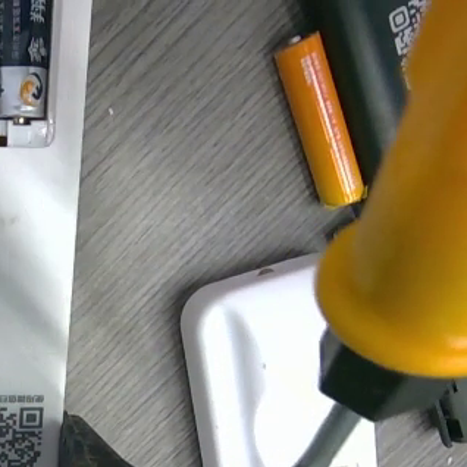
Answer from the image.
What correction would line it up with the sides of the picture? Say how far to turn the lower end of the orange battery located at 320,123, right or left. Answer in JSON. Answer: {"turn": "left", "degrees": 16}
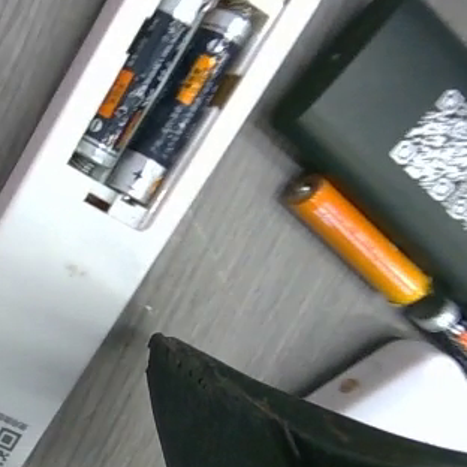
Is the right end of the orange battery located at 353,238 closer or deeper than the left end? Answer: deeper
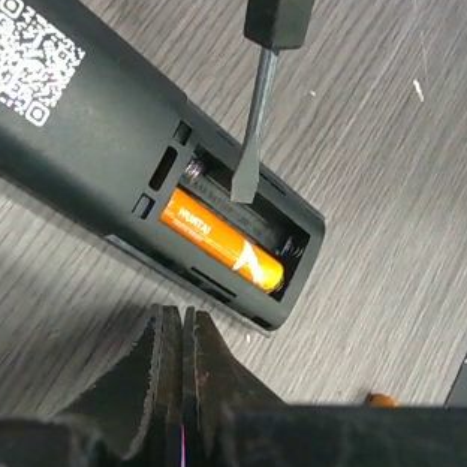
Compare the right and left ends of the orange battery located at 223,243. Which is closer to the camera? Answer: left
